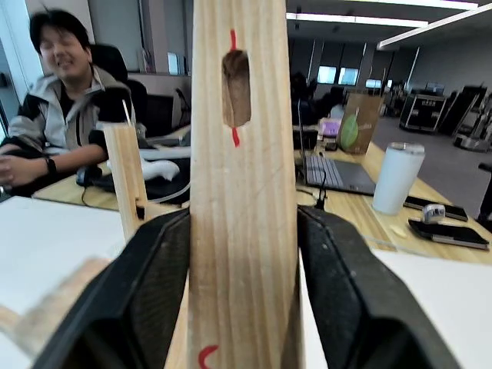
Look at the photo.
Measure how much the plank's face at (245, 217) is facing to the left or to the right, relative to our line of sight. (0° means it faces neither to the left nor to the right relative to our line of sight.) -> 8° left
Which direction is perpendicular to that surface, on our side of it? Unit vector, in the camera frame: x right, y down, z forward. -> [-0.14, -0.16, -0.98]
